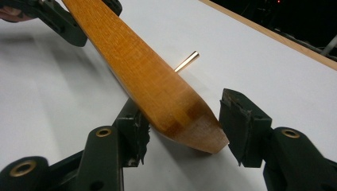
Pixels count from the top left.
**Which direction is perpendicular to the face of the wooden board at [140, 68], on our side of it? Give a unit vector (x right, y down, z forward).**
(-0.16, -0.40, -0.90)

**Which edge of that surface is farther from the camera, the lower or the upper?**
the upper edge

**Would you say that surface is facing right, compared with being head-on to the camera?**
no

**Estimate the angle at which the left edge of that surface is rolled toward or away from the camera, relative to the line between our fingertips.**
away from the camera by 9°

